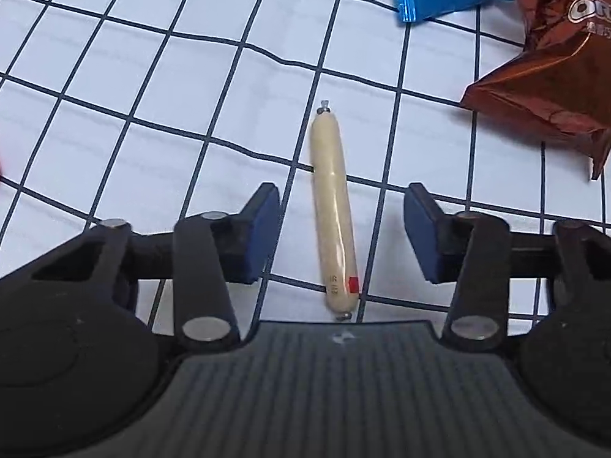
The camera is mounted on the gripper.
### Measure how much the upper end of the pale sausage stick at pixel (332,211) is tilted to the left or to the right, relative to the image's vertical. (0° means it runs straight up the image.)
To the left by 5 degrees

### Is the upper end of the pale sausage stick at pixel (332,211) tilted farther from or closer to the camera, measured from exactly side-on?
Farther from the camera

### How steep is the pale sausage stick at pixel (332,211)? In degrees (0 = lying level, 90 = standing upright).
1 degree

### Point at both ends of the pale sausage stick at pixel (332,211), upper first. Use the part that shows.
(322,102) and (342,319)

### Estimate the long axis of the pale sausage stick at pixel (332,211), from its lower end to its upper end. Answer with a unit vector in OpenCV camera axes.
(-0.06, -0.98, 0.20)

